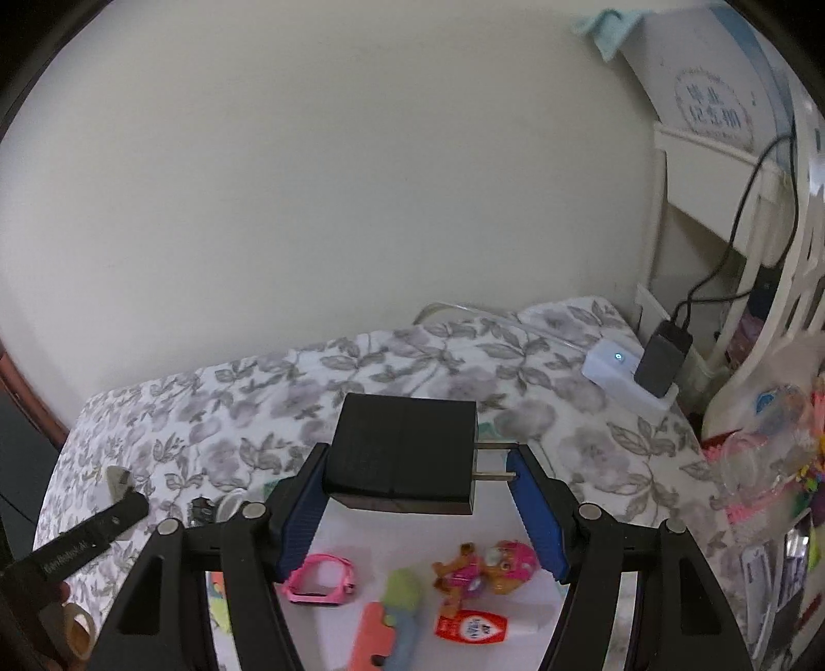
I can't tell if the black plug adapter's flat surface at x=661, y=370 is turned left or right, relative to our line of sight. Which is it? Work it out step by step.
Normal (right, down, forward): [-0.74, 0.51, -0.44]
Result: left
